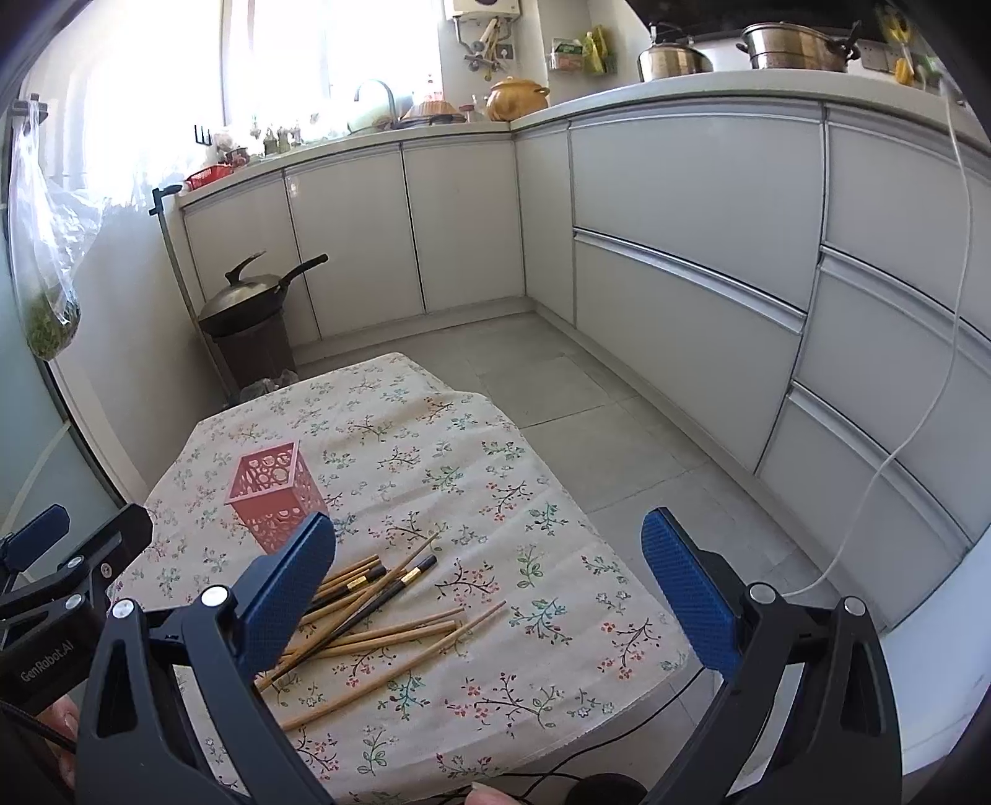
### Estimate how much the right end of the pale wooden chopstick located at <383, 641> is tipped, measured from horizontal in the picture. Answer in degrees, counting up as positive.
13

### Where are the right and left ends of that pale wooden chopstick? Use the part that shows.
<457, 622> and <309, 655>

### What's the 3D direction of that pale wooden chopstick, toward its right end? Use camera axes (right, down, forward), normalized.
[0.94, -0.26, 0.23]

